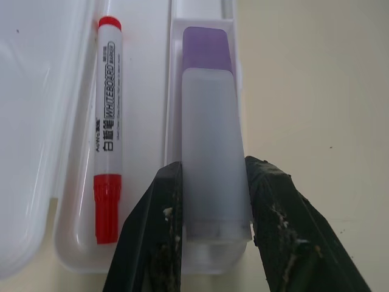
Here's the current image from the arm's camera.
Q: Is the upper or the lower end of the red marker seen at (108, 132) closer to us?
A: the lower end
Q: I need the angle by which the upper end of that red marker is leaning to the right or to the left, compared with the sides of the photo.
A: to the right by 1 degree
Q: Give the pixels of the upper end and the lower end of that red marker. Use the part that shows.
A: (111, 16) and (106, 243)
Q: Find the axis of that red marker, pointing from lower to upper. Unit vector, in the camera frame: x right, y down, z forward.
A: (-0.07, -0.97, 0.25)
